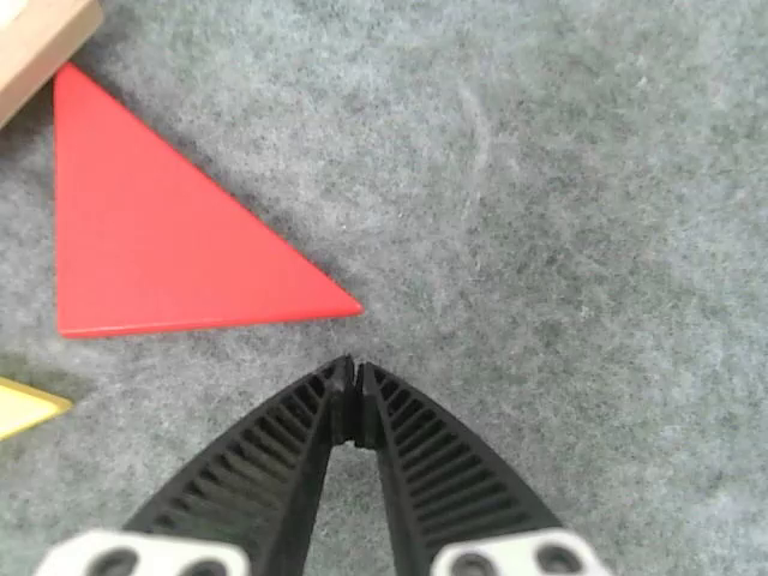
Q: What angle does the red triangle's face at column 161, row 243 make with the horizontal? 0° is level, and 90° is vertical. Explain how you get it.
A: Normal (right, down, forward): (0.10, -0.11, -0.99)
Up: (0.11, -0.10, -0.99)
Result: 0 degrees
